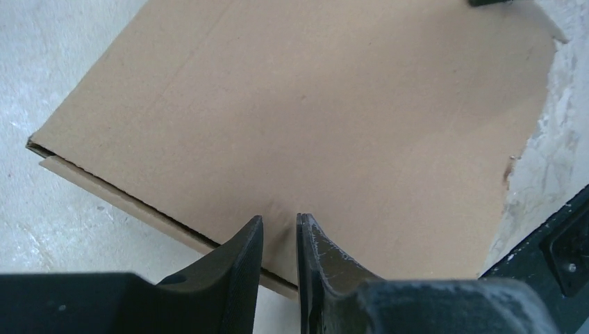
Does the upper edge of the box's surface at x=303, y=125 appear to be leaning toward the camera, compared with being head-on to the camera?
Nope
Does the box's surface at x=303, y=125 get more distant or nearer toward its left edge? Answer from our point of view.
Nearer
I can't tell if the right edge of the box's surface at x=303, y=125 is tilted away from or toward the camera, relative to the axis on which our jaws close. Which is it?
Away
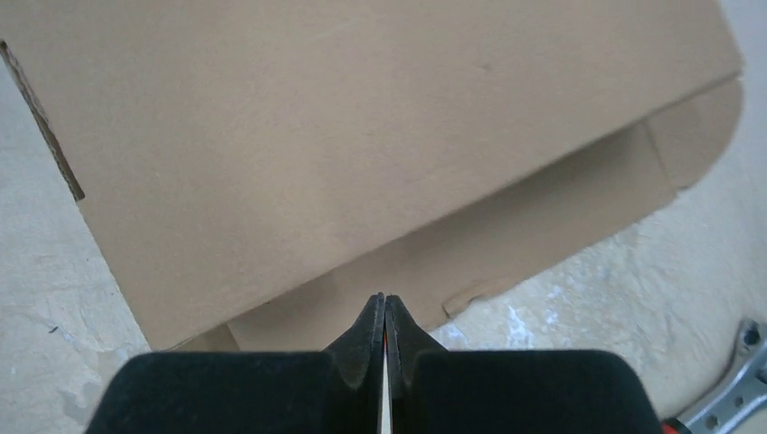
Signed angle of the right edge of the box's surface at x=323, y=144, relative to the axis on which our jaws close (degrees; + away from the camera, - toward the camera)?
7
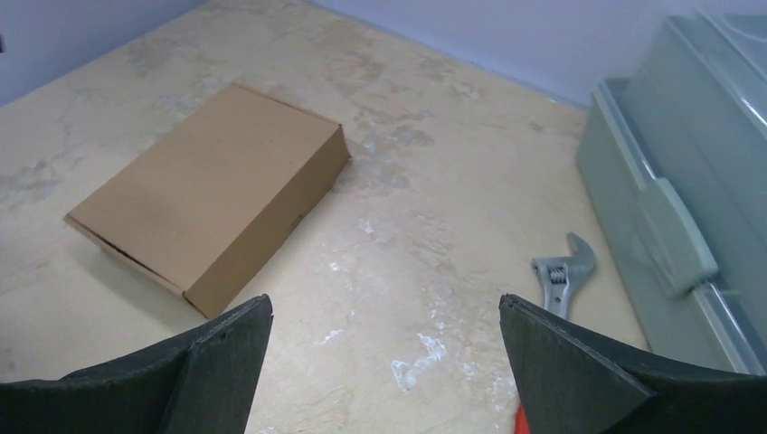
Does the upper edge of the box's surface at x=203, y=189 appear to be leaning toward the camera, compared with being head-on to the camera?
Nope
